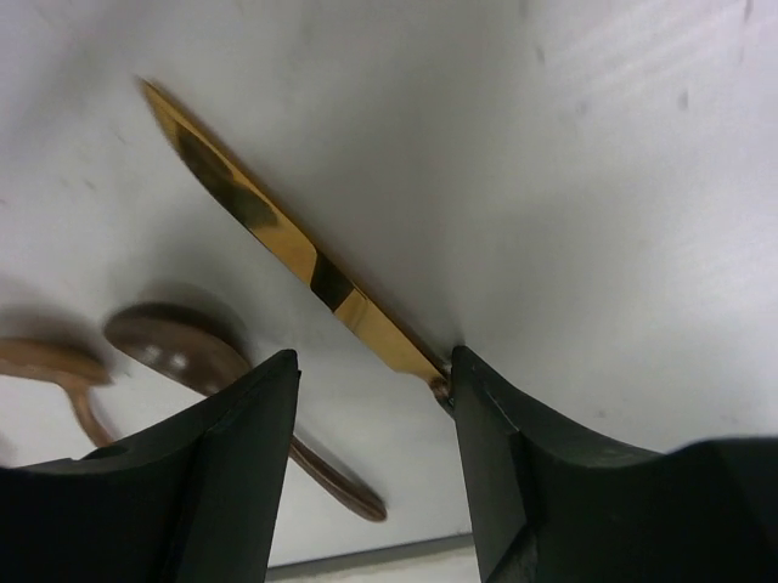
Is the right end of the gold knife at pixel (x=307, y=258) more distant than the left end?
yes
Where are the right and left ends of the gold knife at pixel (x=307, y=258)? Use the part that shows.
(x=459, y=403) and (x=132, y=90)
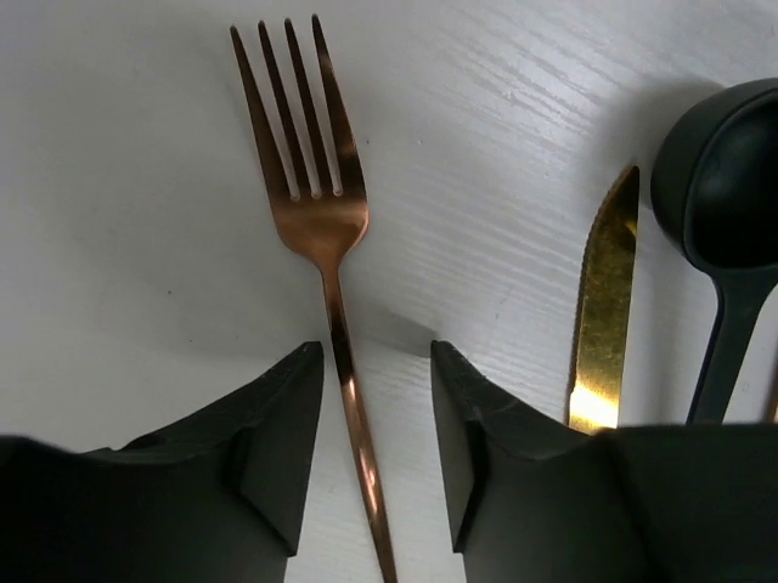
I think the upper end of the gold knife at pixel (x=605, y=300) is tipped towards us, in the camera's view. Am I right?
yes
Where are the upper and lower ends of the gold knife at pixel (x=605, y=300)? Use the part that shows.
(x=620, y=165) and (x=589, y=433)
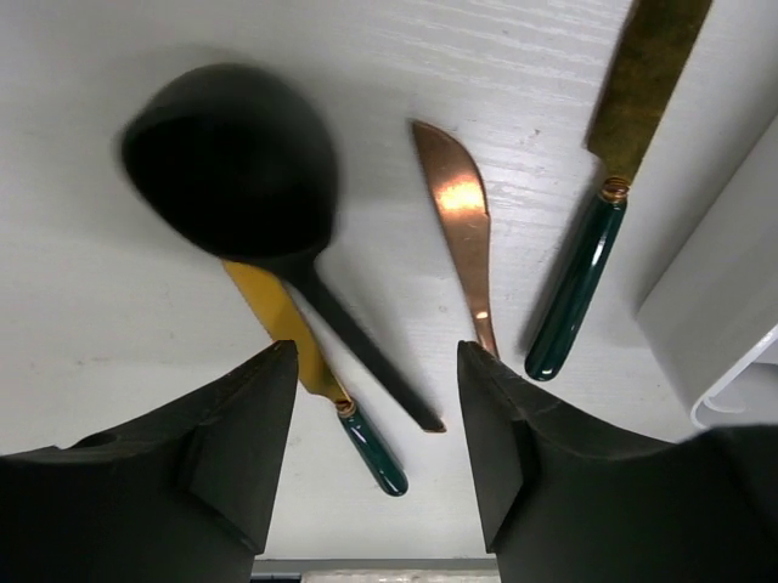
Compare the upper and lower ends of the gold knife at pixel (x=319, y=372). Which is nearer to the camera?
upper
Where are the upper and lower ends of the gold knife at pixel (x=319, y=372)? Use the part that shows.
(x=238, y=252) and (x=404, y=494)
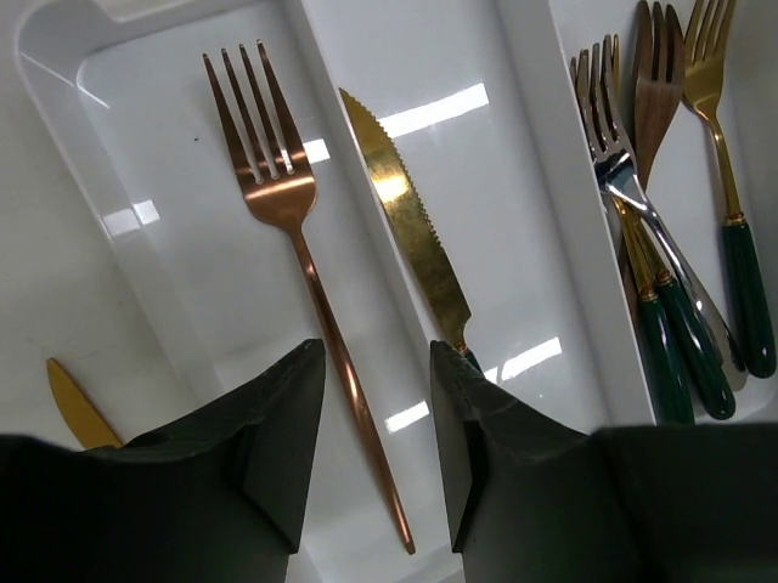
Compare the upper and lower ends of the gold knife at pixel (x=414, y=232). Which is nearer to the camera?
upper
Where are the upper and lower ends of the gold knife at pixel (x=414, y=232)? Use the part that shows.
(x=348, y=85) and (x=475, y=371)
